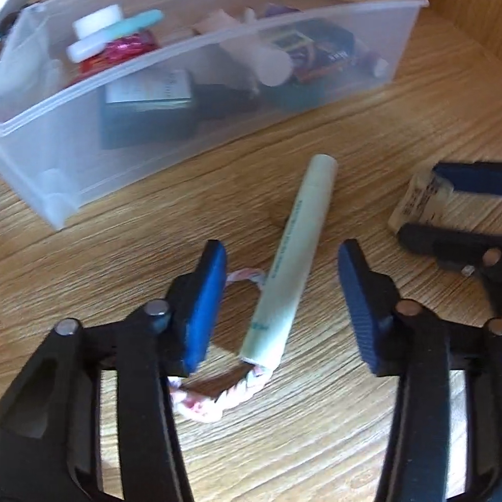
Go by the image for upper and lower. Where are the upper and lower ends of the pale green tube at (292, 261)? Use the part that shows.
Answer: (325, 155) and (257, 365)
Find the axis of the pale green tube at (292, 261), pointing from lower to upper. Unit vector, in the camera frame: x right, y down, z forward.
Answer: (0.34, -0.87, 0.36)
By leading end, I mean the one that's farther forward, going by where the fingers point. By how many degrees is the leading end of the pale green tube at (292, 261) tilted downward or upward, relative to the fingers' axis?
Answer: Upward by 36°
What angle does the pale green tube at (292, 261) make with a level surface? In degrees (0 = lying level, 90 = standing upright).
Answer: 3°
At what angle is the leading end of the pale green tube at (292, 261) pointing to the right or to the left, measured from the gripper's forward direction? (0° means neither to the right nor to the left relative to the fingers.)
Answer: To the right by 21°
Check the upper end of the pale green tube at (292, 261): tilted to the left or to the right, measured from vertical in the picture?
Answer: To the right
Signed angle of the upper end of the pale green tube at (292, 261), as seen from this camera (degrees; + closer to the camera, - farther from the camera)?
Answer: -25
